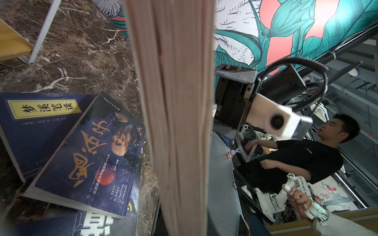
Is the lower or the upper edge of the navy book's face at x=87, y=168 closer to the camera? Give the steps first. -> Normal (right, down, forward): (0.87, -0.42, -0.25)
Result: the lower edge
